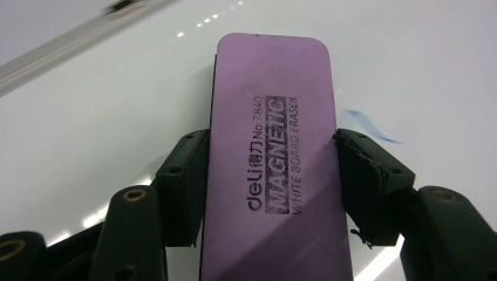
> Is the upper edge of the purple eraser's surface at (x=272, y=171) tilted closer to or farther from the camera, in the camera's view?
farther
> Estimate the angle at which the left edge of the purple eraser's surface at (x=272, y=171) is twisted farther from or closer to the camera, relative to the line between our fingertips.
closer by 3 degrees
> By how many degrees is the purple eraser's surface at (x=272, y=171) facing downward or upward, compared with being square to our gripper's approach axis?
up by 38 degrees
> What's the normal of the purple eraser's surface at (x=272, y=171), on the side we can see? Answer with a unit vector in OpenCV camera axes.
(0.05, -0.35, -0.94)
